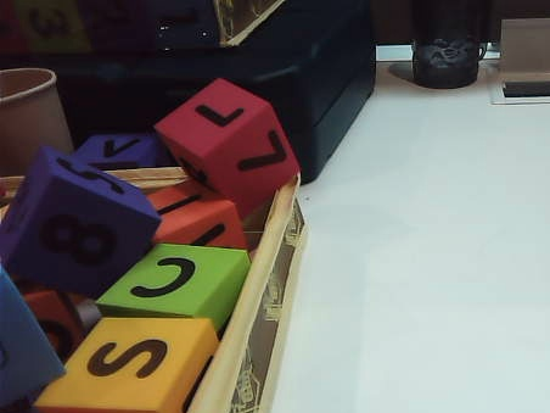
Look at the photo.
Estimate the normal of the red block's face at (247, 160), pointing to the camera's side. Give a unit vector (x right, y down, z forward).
x=0.57, y=0.33, z=-0.75
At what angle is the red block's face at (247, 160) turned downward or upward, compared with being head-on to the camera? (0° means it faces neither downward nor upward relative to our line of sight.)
down by 19°
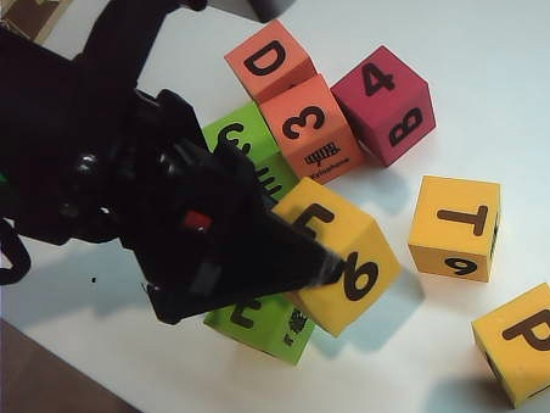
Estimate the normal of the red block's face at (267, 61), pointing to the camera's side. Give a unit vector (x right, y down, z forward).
x=-0.38, y=-0.44, z=-0.81
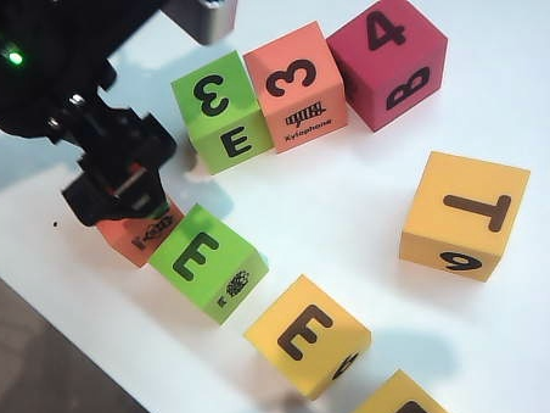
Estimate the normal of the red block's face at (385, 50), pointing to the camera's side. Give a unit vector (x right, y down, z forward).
x=-0.18, y=-0.38, z=-0.91
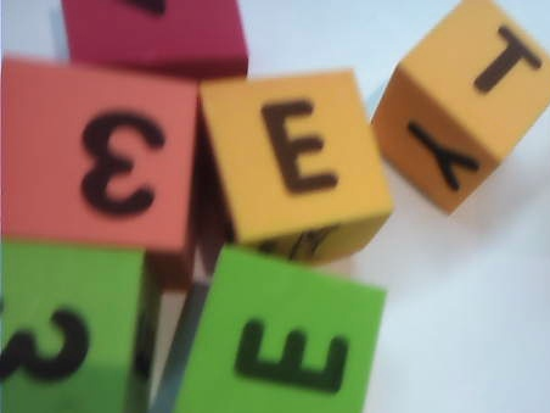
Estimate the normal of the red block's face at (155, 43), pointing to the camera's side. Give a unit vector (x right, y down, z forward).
x=0.09, y=-0.36, z=-0.93
